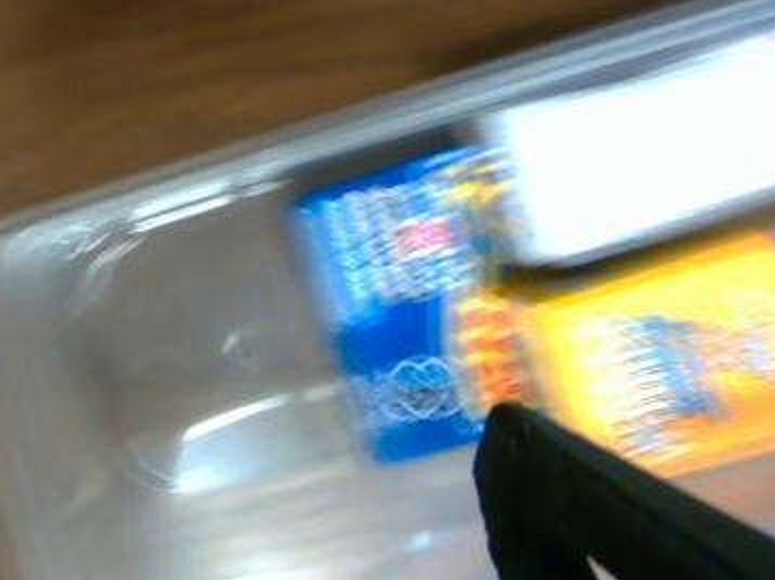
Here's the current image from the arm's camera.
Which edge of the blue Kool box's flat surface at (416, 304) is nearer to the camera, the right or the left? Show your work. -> Normal (right, down, forward): x=0.27, y=0.13, z=-0.95
Result: Left
